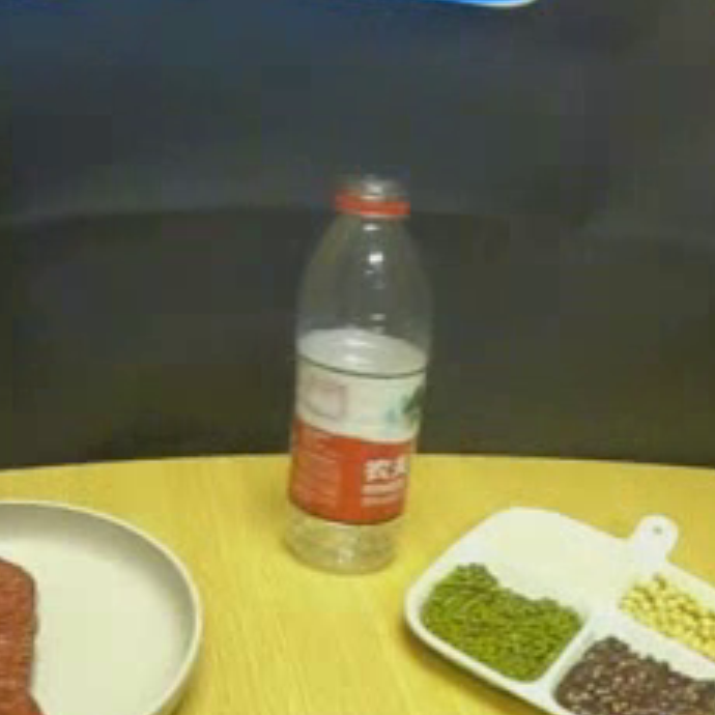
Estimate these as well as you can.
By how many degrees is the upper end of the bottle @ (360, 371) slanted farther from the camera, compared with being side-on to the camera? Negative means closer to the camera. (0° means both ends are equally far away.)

-12

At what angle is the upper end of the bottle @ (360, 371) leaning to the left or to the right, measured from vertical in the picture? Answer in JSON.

{"direction": "right", "degrees": 5}

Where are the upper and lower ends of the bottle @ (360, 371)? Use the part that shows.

(371, 174) and (337, 571)

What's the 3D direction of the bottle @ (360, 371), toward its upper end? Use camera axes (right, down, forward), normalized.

[0.11, -0.98, -0.18]

